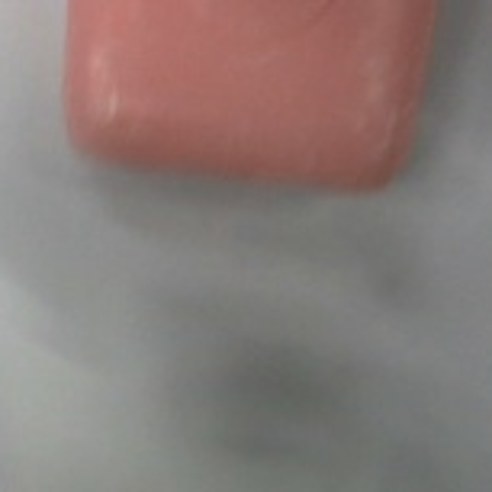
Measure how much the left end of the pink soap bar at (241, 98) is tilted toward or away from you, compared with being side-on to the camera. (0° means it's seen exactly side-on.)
2° toward me

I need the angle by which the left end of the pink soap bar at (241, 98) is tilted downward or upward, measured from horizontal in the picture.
3° upward

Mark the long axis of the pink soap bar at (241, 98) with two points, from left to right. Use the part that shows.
(66, 89) and (419, 108)

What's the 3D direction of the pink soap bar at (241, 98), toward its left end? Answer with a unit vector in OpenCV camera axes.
x=-1.00, y=-0.06, z=-0.05

